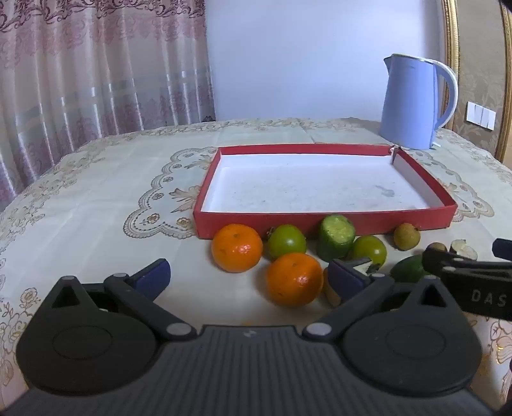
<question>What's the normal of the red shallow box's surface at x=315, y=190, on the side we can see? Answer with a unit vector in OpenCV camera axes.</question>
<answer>[-0.03, -0.81, -0.59]</answer>
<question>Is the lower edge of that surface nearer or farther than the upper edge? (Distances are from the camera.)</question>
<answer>nearer</answer>
